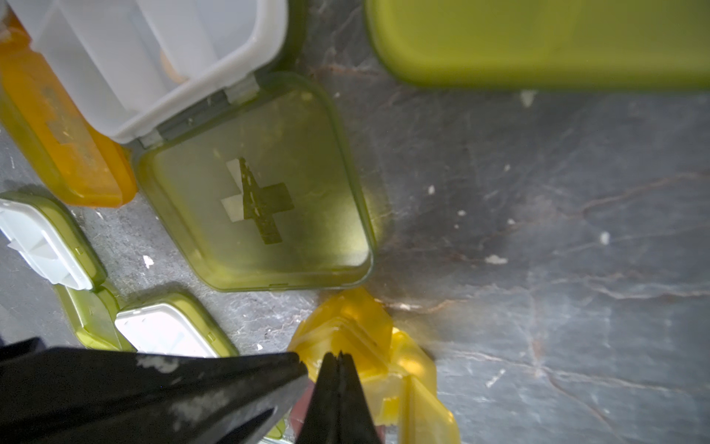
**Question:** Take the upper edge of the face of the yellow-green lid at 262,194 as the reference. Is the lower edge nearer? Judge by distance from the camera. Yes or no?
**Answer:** No

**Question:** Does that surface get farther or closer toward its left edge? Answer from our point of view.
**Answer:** Farther

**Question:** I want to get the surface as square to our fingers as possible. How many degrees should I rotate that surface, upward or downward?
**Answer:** Turn it up by 6 deg

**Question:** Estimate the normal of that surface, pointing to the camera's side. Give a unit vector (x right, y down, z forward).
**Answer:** [-0.26, 0.51, -0.82]

